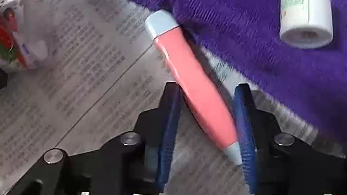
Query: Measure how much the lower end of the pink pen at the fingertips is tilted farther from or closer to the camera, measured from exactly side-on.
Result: 6 degrees closer to the camera
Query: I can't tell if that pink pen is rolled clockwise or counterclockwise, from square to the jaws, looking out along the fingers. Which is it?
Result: counterclockwise
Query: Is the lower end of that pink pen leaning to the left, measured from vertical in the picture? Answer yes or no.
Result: no
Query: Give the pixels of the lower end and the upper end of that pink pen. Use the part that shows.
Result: (242, 163) and (156, 11)
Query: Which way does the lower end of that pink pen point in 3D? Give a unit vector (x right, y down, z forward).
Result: x=0.46, y=0.88, z=-0.11
